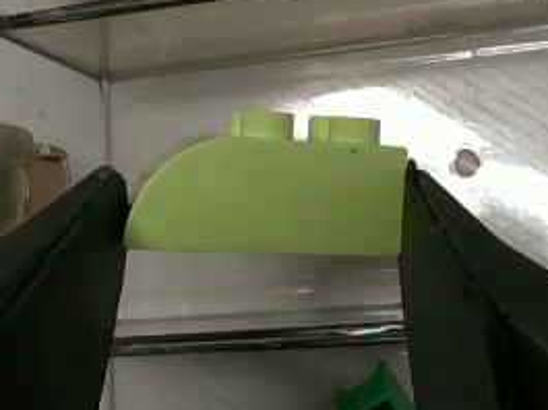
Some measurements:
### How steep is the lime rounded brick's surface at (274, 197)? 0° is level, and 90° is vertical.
26°

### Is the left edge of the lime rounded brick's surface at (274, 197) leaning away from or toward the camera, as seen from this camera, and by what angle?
Toward the camera by 9°

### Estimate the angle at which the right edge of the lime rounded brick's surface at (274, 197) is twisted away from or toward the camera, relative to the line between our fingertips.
Away from the camera by 11°

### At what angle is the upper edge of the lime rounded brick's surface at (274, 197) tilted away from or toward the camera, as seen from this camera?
Toward the camera by 4°

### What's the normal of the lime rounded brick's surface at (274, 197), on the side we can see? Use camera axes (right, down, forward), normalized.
[0.16, 0.08, -0.98]

